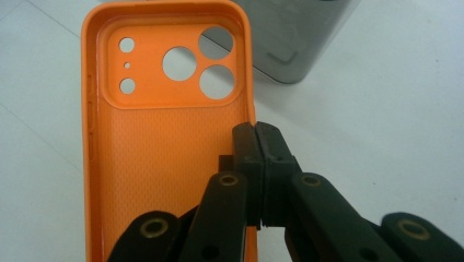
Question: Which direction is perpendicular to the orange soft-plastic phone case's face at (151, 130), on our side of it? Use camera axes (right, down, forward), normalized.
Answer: x=0.02, y=0.00, z=-1.00

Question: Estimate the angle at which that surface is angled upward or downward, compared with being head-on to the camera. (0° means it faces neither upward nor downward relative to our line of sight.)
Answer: 0°

